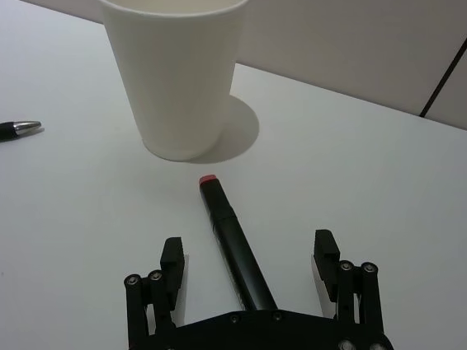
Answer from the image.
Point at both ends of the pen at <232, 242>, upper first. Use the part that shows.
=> <205, 176> and <262, 315>
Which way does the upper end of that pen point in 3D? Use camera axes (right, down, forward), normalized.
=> (-0.35, -0.74, 0.58)
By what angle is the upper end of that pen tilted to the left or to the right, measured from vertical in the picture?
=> to the left by 22°
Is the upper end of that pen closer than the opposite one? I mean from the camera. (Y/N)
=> N
